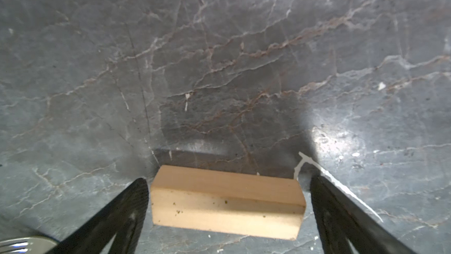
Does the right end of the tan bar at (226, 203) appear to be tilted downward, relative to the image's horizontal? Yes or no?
yes
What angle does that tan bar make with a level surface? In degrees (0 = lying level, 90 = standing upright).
1°
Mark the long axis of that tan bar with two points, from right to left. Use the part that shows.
(306, 215) and (149, 193)
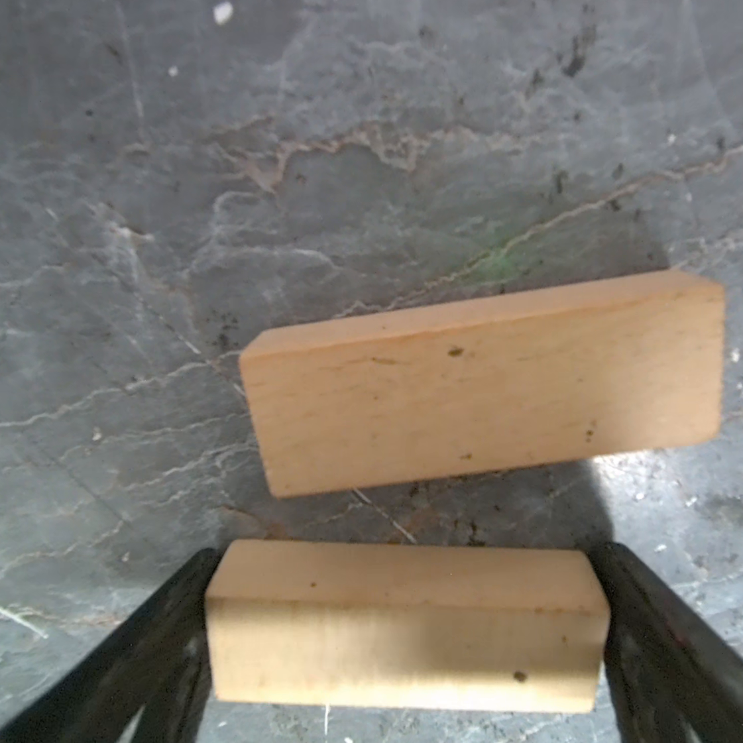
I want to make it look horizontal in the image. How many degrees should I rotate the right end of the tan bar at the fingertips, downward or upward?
turn it up by 3°
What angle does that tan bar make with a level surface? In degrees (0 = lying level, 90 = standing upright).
3°
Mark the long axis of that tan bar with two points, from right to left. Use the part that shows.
(615, 639) and (200, 621)
